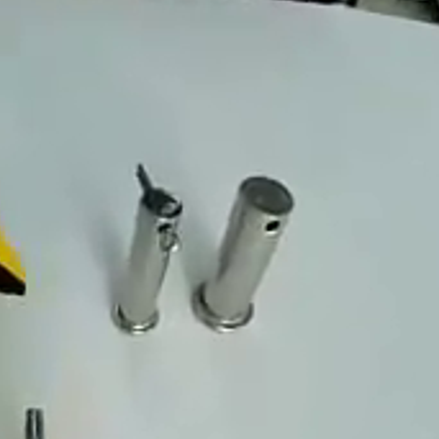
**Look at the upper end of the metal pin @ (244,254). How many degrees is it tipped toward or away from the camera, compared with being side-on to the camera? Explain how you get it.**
Ends: upper (272,179); lower (213,328)
Axis, lower to upper (right, down, forward): (0.24, -0.73, -0.64)
Result: Toward by 44°

